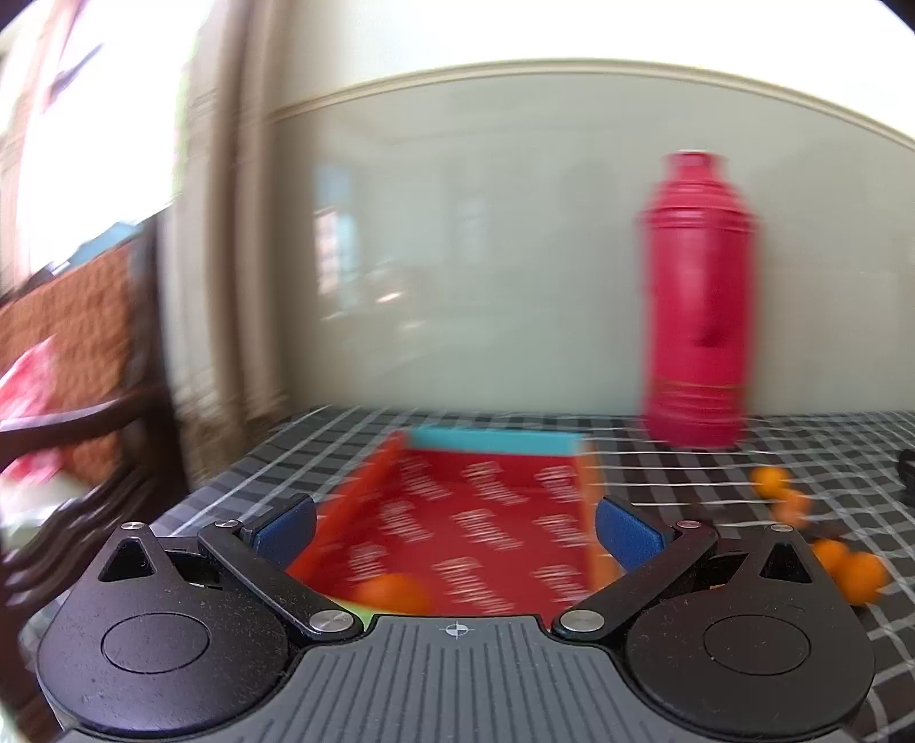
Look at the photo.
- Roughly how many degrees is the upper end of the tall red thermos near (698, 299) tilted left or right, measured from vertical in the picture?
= 0°.
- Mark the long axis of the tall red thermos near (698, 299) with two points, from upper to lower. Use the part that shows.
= (687, 151) and (689, 448)
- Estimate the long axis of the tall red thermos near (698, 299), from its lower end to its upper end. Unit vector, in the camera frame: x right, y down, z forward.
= x=-0.07, y=-0.98, z=-0.20
